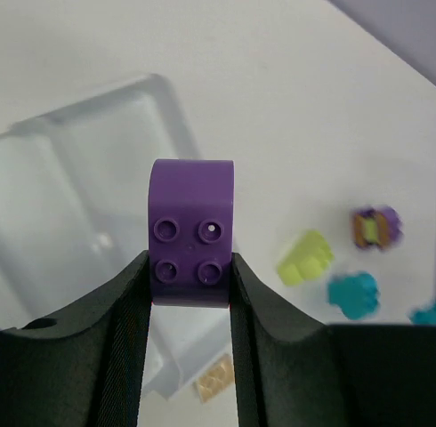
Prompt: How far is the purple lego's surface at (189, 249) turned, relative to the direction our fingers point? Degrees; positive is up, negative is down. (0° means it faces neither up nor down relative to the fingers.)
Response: 37

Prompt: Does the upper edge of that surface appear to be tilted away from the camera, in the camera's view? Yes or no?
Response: no

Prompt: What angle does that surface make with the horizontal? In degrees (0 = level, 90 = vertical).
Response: 35°

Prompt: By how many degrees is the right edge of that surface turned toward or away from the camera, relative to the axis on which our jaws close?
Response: away from the camera by 1°

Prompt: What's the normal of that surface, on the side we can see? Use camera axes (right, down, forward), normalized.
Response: [0.04, 0.22, -0.97]

